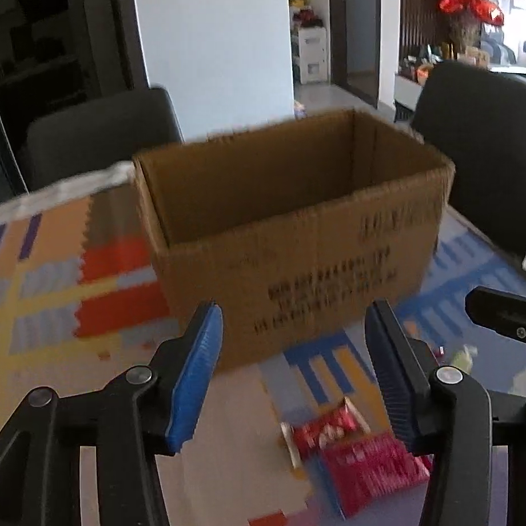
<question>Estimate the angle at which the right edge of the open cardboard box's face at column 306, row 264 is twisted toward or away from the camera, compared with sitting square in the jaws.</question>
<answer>Away by 23 degrees.</answer>
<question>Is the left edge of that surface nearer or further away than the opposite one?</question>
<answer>Nearer.</answer>
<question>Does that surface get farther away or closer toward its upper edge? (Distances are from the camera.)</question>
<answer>Closer.</answer>
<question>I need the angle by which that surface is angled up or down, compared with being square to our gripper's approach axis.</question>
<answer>Down by 22 degrees.</answer>
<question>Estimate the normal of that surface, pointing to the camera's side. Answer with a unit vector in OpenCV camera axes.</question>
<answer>(0.34, 0.65, -0.68)</answer>
